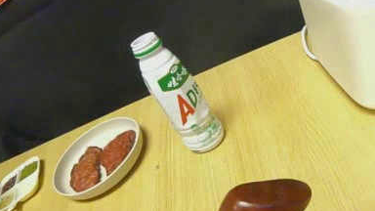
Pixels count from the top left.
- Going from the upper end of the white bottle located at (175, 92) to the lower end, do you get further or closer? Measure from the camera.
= further
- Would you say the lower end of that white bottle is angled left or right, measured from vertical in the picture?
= right
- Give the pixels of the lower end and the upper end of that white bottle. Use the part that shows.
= (212, 148) and (141, 35)
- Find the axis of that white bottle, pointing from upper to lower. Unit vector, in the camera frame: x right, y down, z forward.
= (0.45, 0.80, 0.40)
